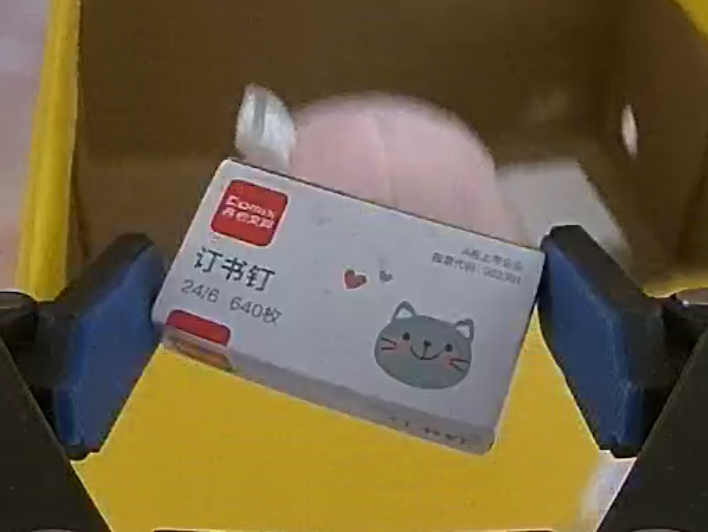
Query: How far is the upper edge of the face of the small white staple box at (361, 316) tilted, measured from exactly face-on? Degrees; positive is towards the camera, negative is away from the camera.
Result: -20
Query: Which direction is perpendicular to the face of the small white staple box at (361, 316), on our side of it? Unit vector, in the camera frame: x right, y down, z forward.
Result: [-0.02, -0.39, -0.92]
